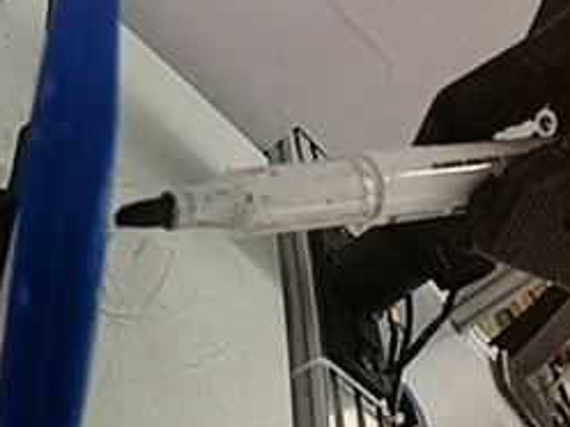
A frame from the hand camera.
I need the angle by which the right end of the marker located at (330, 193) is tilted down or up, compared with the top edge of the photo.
8 degrees up
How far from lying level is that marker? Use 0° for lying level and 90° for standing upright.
32 degrees
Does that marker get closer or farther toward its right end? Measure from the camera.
farther
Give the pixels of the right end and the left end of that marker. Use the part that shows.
(544, 163) and (115, 221)
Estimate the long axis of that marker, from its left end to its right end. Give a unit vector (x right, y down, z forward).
[0.84, -0.12, 0.53]
